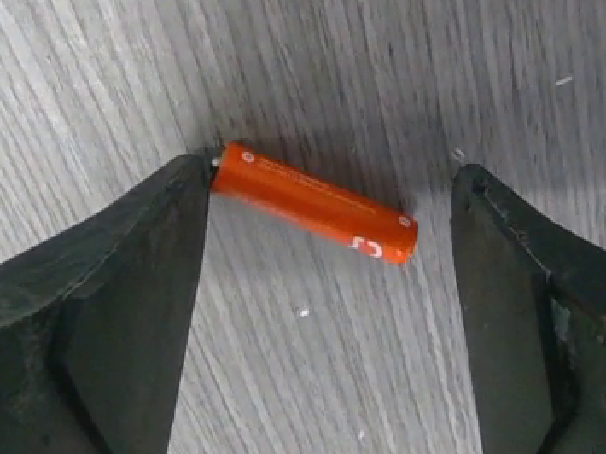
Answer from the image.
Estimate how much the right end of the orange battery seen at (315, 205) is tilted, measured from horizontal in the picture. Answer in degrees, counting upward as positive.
-23
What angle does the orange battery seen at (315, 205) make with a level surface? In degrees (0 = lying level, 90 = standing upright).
2 deg
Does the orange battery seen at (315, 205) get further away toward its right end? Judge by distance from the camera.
yes
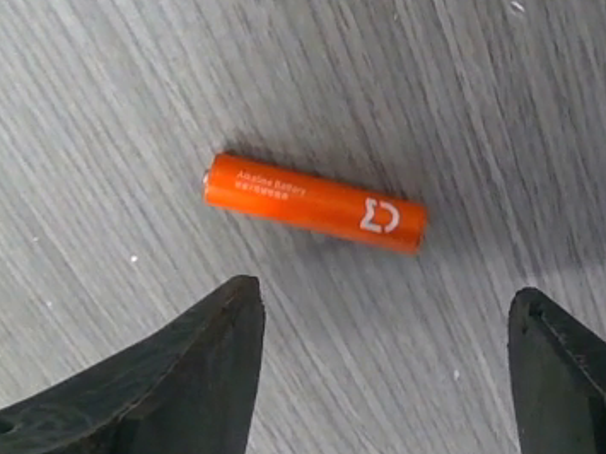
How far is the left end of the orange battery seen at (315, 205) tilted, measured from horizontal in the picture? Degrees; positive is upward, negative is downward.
14
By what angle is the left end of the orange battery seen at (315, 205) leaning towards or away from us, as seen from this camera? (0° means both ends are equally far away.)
away by 1 deg
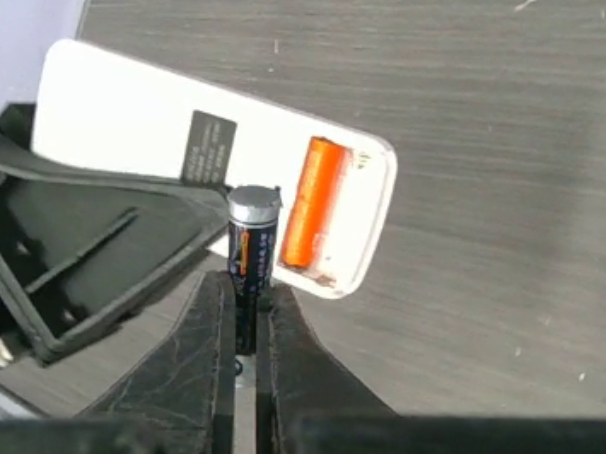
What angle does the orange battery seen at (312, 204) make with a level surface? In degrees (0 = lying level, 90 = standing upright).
14 deg
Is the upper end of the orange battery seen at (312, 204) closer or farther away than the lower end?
closer
